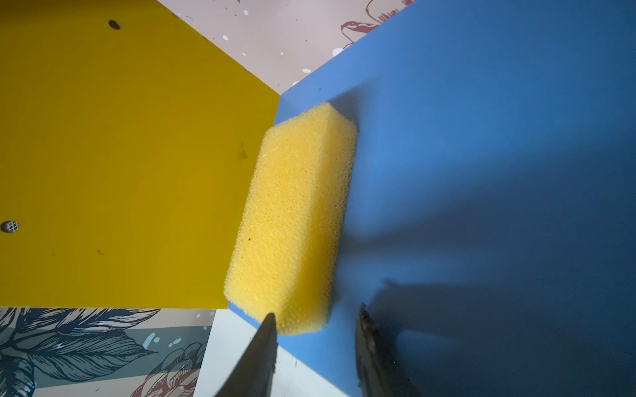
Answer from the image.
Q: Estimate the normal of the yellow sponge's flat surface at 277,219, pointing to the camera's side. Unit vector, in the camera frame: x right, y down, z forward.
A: (-0.66, -0.30, -0.69)
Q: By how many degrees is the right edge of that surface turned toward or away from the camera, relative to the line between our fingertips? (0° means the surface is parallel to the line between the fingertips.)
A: 42° toward the camera
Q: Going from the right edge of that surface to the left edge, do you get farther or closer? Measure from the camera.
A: Farther
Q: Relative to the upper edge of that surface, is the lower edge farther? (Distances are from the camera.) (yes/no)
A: No
